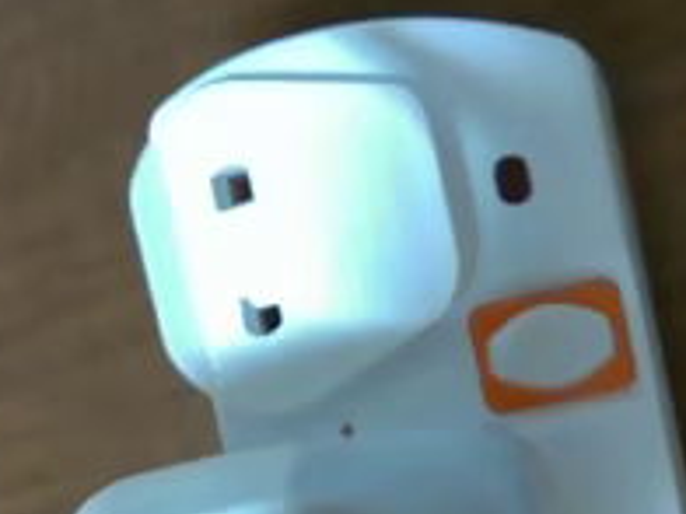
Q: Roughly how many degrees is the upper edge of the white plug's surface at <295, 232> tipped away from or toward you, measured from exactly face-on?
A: 4 degrees away.
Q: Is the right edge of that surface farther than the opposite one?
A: No.
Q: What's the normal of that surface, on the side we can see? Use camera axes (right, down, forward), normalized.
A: [-0.41, -0.05, -0.91]
